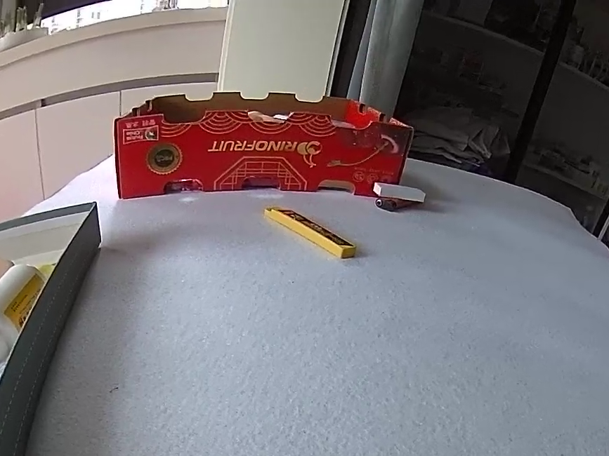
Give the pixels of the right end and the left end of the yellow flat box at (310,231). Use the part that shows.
(354,256) and (265,207)
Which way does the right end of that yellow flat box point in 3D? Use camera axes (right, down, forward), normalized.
[0.62, 0.37, -0.70]
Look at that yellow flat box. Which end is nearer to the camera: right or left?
right
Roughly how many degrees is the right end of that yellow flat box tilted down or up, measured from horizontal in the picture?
29° down
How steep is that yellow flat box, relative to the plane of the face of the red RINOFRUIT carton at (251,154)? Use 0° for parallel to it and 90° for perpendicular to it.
61°
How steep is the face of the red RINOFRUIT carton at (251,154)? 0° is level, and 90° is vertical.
88°
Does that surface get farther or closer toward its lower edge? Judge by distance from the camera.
farther
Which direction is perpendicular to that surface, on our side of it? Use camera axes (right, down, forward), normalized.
[0.16, 0.41, -0.90]
